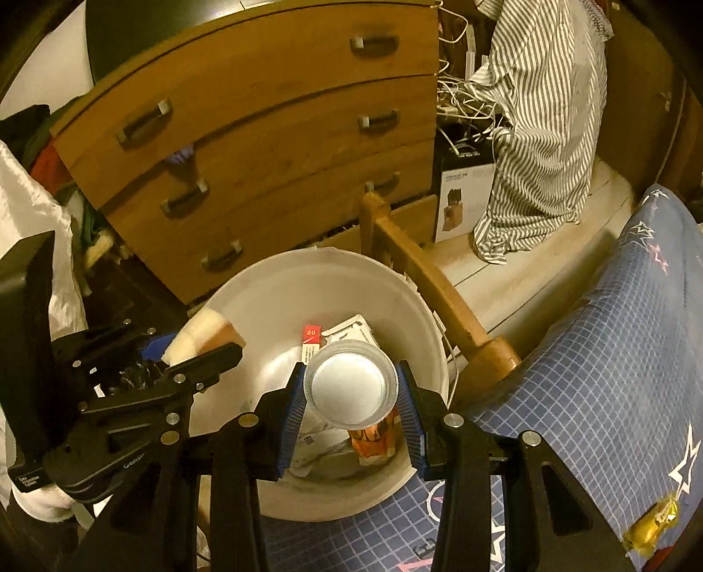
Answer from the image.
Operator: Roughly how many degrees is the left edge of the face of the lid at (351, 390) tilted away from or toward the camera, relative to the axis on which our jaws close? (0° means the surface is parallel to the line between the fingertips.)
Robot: Away from the camera by 5 deg.
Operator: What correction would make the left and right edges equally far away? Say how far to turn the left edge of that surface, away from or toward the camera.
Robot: Turn it toward the camera by 5 deg.
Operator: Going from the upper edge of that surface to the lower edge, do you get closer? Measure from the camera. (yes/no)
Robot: Yes.
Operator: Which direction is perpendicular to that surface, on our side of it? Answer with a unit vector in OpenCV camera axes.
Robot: [-0.08, -0.52, -0.85]
